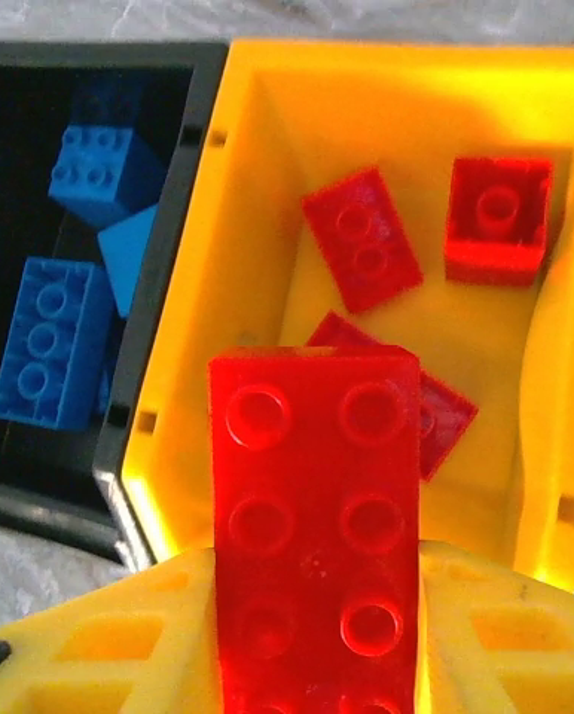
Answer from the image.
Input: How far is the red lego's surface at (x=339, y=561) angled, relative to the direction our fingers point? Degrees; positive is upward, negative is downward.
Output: 22
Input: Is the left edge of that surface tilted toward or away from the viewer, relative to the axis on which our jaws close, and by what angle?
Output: Away by 2°
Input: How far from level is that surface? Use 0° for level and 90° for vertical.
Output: 19°
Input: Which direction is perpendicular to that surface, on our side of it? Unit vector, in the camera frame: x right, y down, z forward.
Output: x=-0.07, y=0.06, z=-1.00
